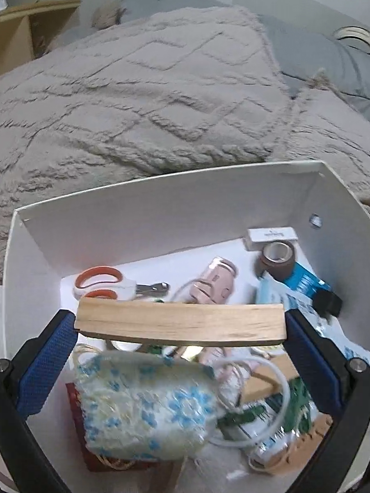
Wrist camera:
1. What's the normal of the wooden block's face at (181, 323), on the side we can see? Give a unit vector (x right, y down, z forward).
x=-0.02, y=-0.55, z=-0.83
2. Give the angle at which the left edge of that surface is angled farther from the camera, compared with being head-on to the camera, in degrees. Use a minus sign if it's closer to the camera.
2
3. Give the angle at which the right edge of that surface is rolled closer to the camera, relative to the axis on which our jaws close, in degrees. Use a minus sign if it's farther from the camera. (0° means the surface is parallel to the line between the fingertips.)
4
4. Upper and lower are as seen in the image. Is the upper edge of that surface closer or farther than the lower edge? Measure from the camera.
farther
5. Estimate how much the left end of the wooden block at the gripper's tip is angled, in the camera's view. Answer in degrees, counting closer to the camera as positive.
-3
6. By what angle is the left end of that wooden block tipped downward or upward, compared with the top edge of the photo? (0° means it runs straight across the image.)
3 degrees up
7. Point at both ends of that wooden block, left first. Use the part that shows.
(75, 315) and (286, 325)
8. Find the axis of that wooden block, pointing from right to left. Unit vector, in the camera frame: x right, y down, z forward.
x=-1.00, y=-0.03, z=0.05
